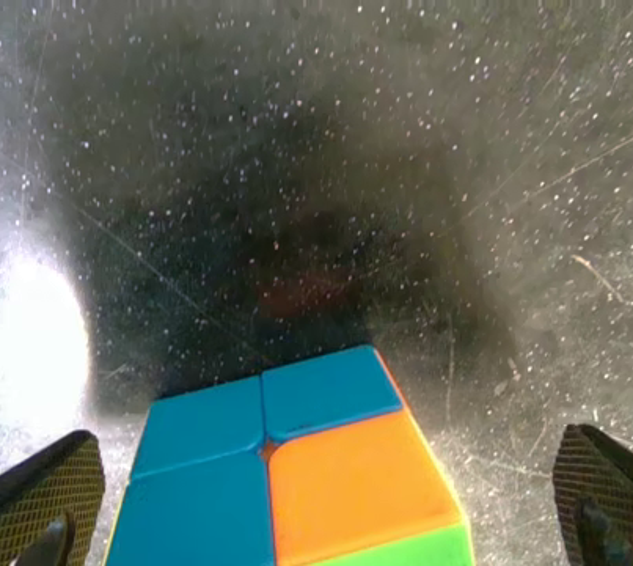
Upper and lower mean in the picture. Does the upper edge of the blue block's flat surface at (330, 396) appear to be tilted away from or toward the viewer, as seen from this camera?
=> Away from the viewer
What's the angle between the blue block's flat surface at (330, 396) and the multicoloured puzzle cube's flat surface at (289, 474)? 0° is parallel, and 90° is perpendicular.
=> 1 degree
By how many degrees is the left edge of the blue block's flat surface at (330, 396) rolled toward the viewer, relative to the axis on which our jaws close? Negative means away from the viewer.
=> -15
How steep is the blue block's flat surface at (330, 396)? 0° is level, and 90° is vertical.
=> 90 degrees
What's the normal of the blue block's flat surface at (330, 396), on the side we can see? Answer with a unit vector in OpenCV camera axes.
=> [-0.23, -0.91, -0.35]
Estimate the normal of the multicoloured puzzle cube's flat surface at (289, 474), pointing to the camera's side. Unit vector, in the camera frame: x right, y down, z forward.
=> [-0.24, -0.90, -0.36]
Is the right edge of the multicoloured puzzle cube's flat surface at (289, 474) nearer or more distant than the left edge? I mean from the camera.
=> Nearer
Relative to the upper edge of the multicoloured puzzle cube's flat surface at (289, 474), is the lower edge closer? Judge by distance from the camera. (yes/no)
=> Yes
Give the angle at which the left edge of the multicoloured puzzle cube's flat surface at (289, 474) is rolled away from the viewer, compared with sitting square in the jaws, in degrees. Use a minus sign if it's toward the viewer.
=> 16
